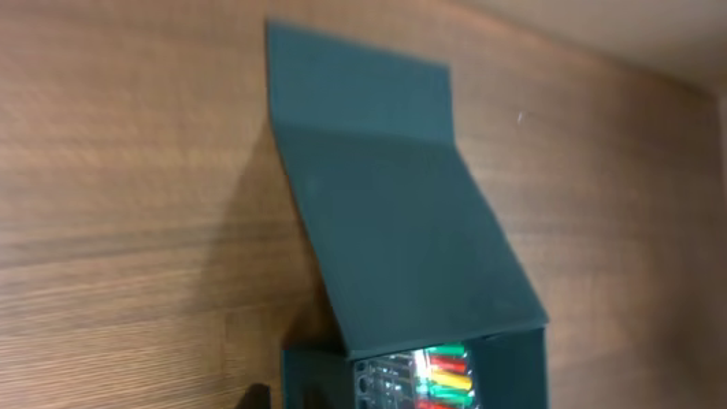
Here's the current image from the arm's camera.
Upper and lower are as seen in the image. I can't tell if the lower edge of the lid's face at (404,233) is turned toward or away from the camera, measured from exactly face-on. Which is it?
toward the camera
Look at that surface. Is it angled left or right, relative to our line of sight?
right
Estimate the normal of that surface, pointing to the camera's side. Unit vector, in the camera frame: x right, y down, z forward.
(0.53, -0.56, -0.63)
